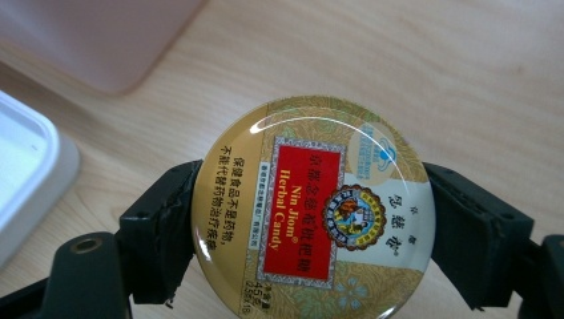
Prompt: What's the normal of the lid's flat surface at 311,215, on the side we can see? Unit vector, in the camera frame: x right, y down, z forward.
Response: x=0.00, y=-0.15, z=-0.99

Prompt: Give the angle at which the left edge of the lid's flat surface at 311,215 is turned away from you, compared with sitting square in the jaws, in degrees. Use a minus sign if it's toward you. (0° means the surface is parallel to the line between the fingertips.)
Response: 0

